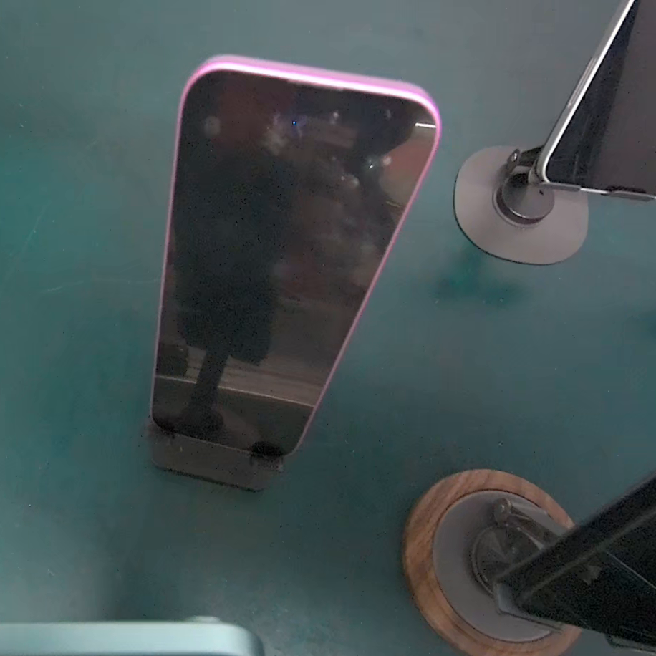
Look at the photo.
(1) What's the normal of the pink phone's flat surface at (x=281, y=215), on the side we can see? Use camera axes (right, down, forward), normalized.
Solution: x=0.02, y=0.64, z=-0.77
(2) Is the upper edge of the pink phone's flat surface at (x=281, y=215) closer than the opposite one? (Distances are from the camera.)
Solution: yep
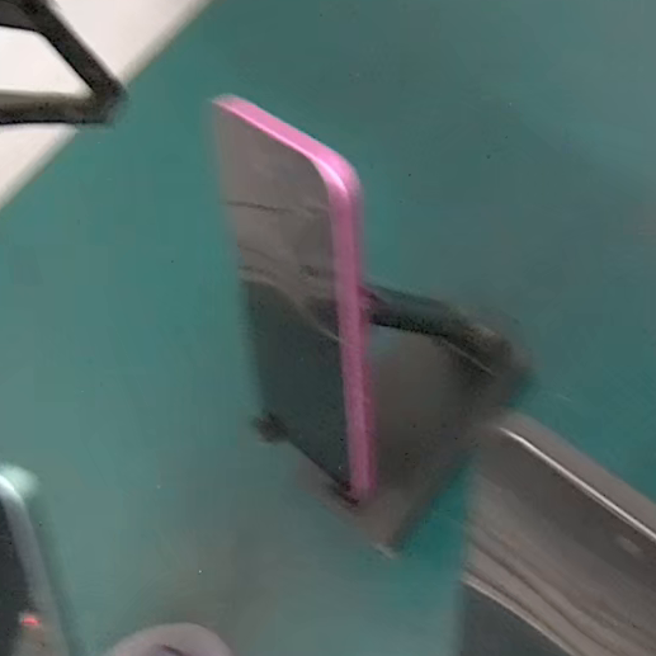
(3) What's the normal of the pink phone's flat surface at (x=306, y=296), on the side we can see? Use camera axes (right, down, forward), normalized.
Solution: x=-0.76, y=0.45, z=-0.47
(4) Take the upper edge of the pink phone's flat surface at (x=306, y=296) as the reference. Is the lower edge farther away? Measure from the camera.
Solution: yep
